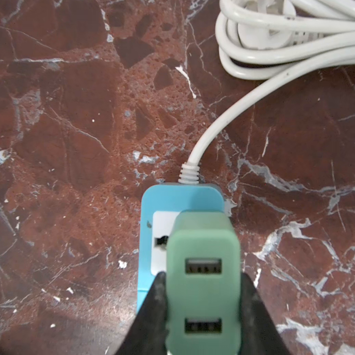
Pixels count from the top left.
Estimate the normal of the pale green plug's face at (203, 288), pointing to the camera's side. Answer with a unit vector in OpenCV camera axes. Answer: x=-0.10, y=0.04, z=-0.99
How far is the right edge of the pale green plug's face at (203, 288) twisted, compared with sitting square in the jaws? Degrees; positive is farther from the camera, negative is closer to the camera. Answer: -1
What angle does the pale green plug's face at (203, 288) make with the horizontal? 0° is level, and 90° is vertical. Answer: 5 degrees.
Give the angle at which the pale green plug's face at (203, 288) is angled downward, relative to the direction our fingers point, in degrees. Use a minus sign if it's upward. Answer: -30
